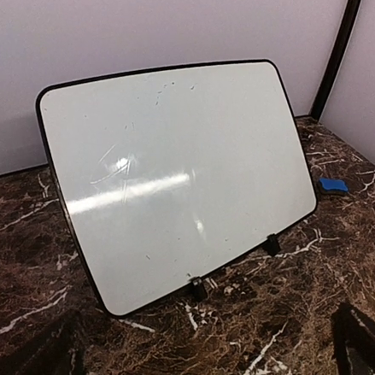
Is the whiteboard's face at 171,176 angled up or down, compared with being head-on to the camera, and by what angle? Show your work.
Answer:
Normal (right, down, forward): (0.46, -0.08, -0.89)
Result: up by 7°
